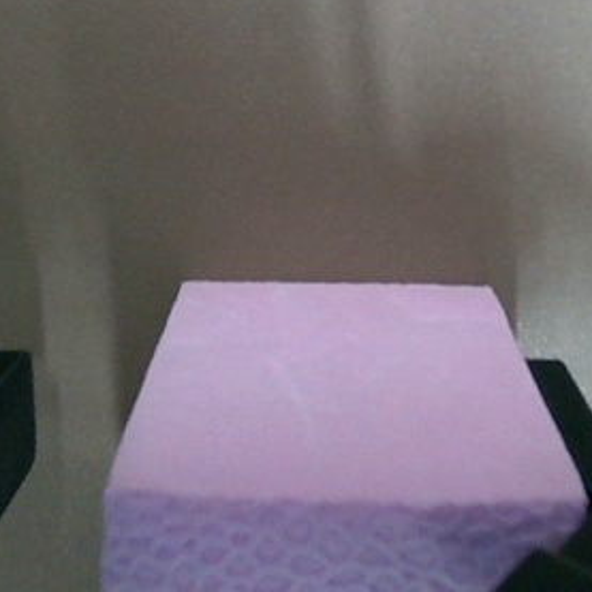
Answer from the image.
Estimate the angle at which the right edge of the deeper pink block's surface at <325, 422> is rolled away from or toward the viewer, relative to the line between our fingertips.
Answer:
3° away
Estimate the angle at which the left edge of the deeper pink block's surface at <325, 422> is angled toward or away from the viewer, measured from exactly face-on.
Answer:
2° toward
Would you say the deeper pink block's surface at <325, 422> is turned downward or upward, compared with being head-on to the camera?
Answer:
Up
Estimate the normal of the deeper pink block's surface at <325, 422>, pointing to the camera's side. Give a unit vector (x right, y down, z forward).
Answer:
[0.01, -0.90, -0.44]
